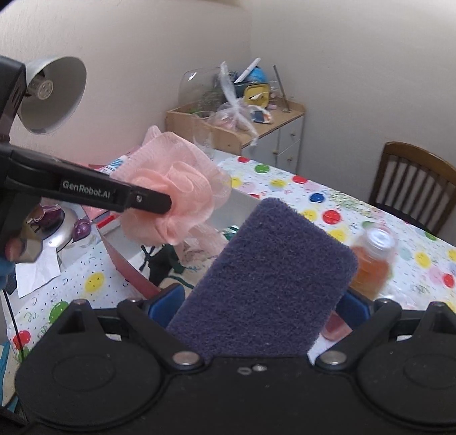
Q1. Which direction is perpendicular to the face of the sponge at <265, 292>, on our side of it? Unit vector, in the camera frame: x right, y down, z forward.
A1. x=0.02, y=-0.34, z=-0.94

